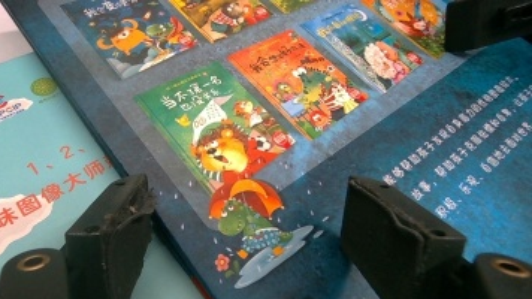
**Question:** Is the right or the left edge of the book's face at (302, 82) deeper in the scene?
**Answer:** the right edge

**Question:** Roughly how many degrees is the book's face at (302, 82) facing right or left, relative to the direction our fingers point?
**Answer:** 8° right

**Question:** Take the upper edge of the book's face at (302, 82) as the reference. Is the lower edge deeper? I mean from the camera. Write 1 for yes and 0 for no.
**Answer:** 0

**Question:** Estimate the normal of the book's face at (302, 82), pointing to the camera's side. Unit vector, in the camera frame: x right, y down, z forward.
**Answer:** [0.23, -0.54, -0.81]

